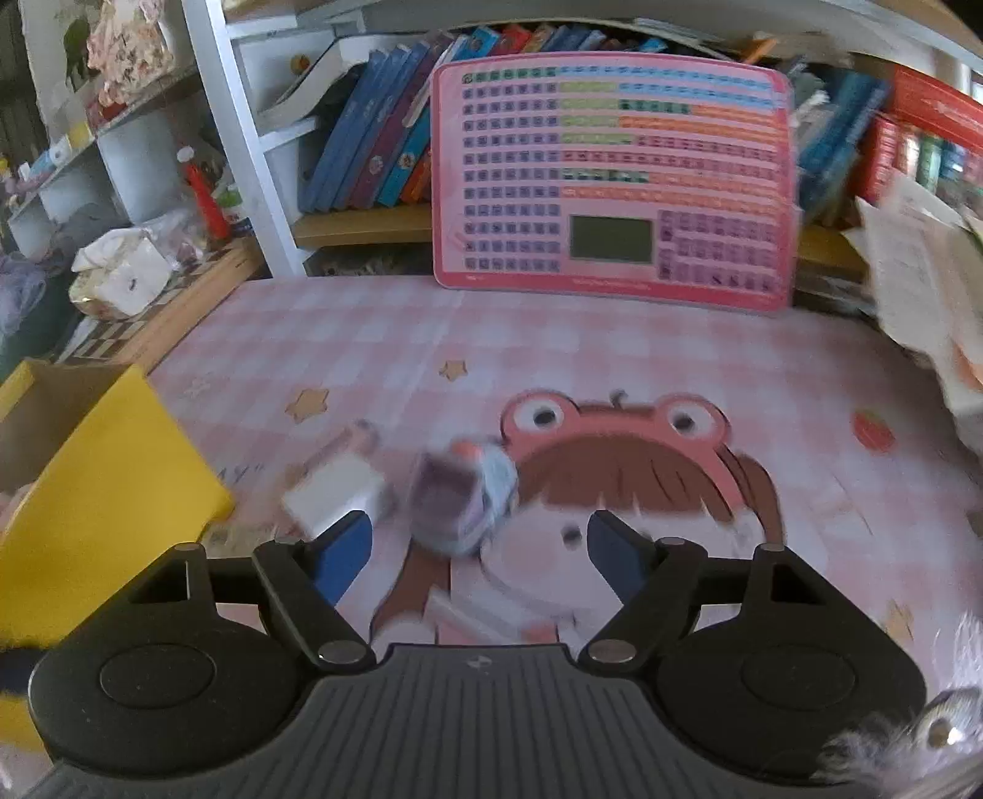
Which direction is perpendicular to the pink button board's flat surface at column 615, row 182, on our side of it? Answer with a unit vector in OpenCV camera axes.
(-0.30, 0.34, -0.89)
